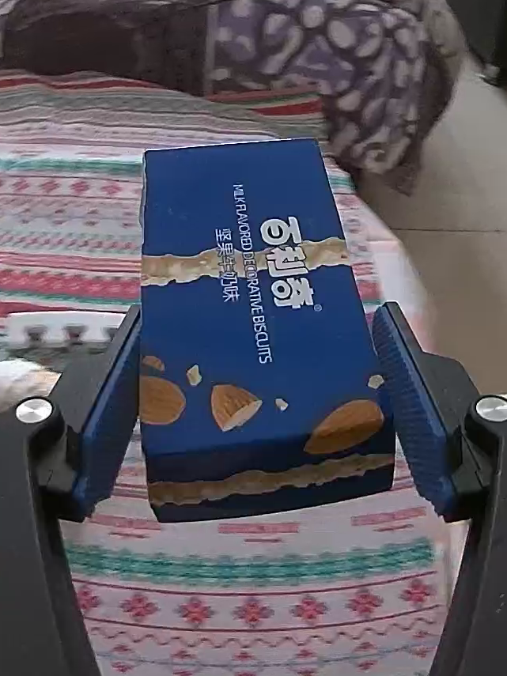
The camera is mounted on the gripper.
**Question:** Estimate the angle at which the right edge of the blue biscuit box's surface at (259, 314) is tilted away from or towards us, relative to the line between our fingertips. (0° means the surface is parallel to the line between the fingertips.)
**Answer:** 1° towards us

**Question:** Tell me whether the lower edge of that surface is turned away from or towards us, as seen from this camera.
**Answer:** towards us

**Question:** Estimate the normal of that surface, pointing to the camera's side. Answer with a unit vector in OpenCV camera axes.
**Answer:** (-0.02, -0.39, -0.92)

